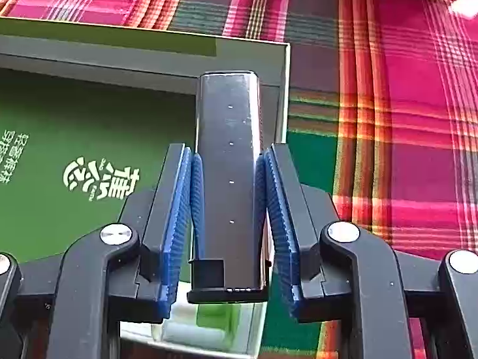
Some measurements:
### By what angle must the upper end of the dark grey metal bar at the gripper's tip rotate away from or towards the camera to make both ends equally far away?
Turn it 24° towards the camera.

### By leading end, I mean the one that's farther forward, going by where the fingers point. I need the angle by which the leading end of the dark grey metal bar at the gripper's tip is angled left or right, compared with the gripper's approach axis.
1° left.

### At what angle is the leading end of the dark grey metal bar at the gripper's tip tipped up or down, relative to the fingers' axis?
34° up.

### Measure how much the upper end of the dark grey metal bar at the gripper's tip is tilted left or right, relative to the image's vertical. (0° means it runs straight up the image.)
1° left.

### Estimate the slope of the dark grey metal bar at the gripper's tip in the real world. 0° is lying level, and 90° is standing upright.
2°.

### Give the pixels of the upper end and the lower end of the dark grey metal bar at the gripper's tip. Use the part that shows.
column 229, row 71 and column 234, row 303

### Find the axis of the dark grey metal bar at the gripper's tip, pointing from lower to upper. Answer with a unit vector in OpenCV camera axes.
[-0.03, -0.92, 0.39]

